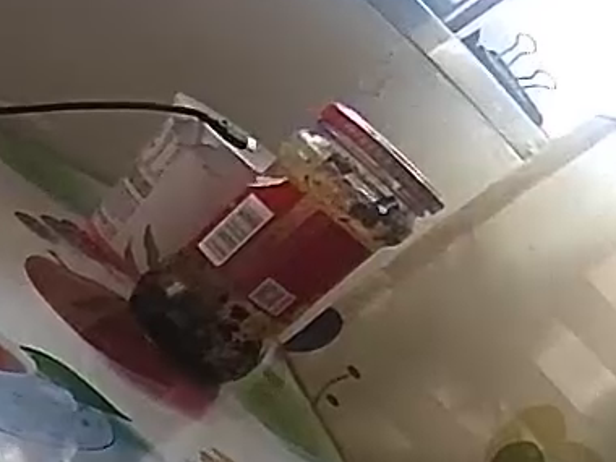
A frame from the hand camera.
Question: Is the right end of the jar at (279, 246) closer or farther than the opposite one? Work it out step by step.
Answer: Ends: right (397, 149); left (166, 351)
Axis, left to right (right, down, forward): [0.71, -0.69, -0.11]
Result: Closer

